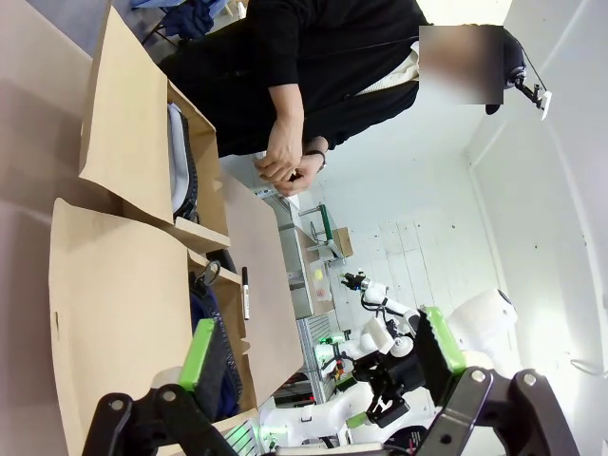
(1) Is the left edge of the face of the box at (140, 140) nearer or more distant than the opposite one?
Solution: nearer
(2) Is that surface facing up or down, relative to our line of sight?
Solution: up
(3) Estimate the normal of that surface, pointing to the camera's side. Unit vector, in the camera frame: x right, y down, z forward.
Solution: [0.98, -0.20, -0.01]
